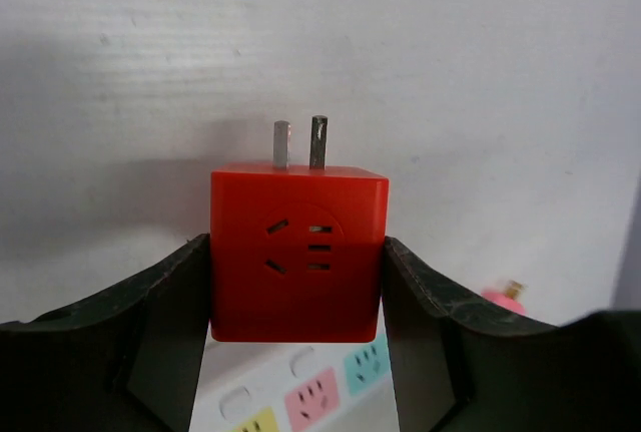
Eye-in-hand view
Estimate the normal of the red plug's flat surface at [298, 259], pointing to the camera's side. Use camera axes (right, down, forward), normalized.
[0.13, 0.20, -0.97]

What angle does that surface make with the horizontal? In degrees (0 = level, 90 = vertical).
26 degrees

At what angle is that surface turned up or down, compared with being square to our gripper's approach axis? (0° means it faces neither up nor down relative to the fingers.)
up by 41 degrees

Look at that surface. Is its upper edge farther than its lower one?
no

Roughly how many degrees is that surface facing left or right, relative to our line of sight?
right by 5 degrees

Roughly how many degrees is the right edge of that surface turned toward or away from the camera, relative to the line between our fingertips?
away by 7 degrees

